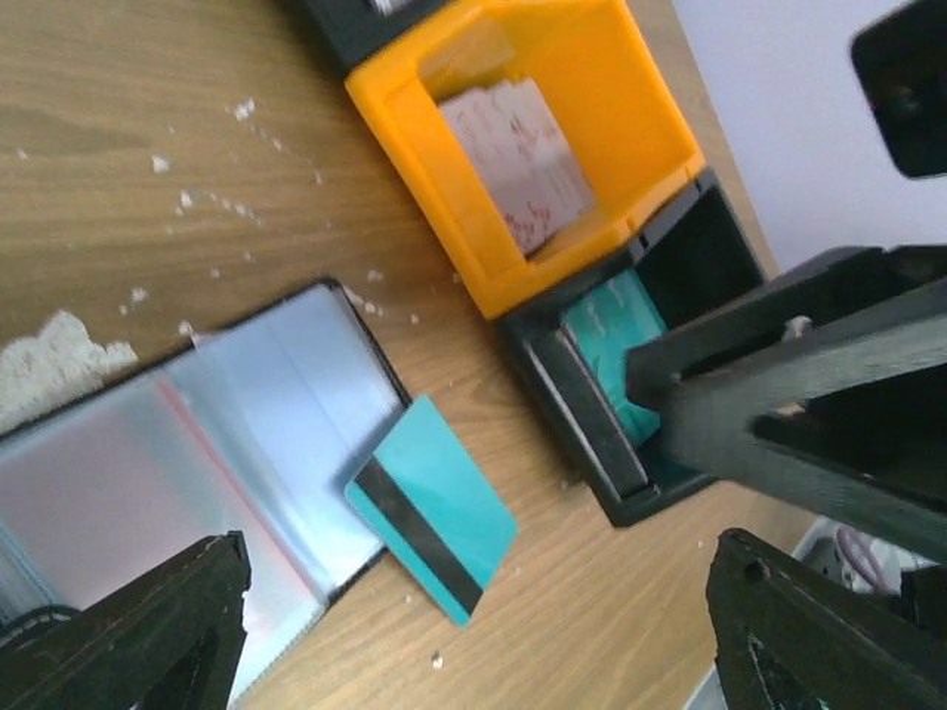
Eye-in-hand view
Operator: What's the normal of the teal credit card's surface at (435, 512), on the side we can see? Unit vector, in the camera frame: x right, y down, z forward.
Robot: [0.72, -0.15, -0.68]
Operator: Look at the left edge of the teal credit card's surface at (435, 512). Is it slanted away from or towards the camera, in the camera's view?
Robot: Towards
